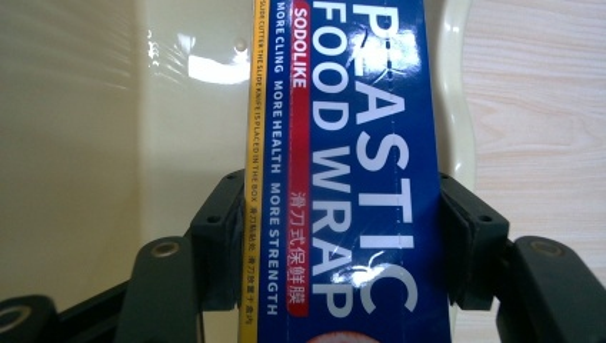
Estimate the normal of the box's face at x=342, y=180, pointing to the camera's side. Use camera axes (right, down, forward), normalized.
(0.04, -0.20, -0.98)
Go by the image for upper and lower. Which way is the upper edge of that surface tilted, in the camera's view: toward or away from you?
away
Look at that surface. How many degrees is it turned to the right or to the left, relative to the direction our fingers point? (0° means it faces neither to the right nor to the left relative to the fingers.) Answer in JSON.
{"direction": "right", "degrees": 3}
